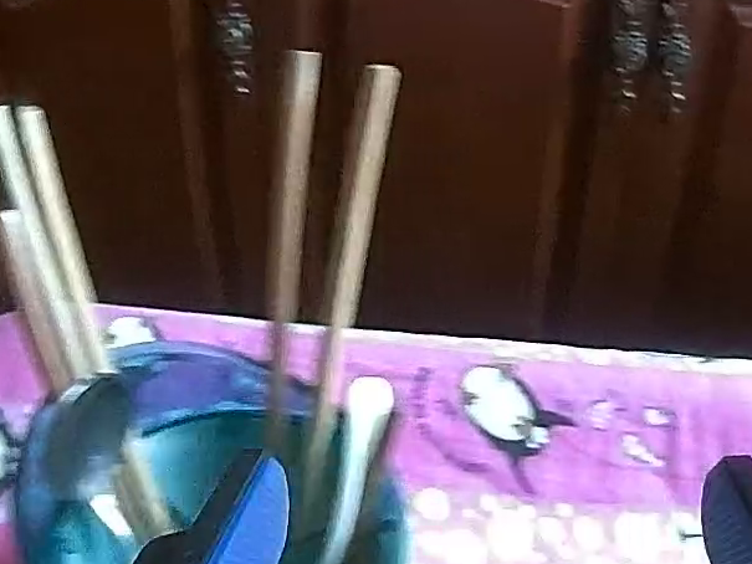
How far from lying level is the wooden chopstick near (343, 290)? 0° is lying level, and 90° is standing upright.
60°

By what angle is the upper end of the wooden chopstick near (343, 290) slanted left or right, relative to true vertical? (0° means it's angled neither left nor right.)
16° right

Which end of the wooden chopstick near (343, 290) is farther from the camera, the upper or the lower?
lower

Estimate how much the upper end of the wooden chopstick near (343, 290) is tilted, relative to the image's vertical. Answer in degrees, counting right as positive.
10

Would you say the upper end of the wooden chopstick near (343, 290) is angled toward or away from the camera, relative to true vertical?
away

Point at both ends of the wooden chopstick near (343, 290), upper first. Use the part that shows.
(386, 65) and (308, 517)

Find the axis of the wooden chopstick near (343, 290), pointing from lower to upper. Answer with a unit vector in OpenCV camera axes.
[0.18, -0.97, -0.16]

